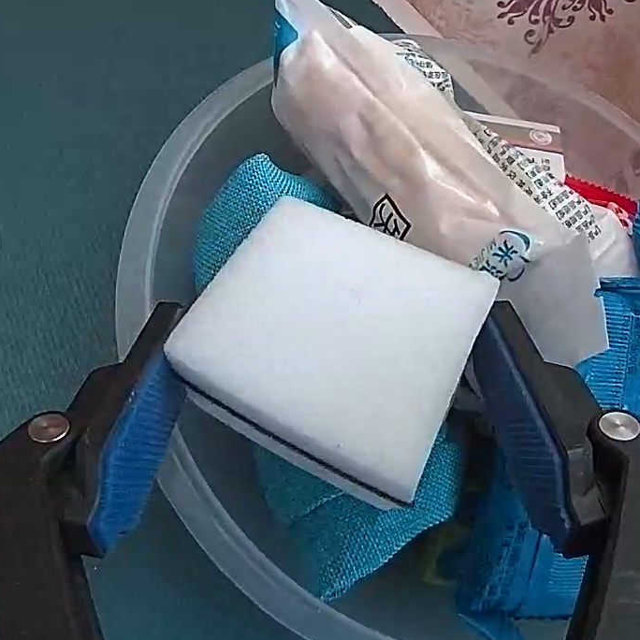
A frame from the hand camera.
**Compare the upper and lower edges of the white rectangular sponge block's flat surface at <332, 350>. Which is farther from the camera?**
The upper edge.

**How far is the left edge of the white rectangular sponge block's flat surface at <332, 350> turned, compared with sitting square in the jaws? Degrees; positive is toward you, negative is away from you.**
1

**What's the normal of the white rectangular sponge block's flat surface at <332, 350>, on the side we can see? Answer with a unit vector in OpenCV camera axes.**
x=0.01, y=-0.36, z=-0.93

